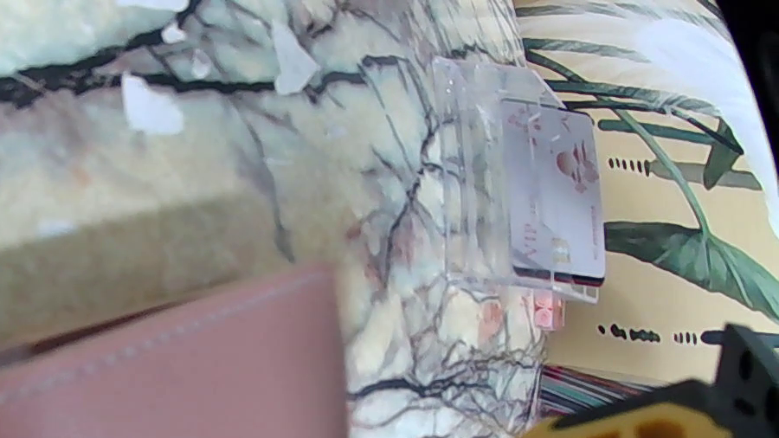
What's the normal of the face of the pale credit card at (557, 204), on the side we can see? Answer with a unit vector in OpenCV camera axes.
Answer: [0.02, -0.14, -0.99]
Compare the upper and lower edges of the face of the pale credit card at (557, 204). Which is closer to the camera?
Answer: The lower edge.
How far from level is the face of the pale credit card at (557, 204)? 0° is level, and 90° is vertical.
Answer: 66°.
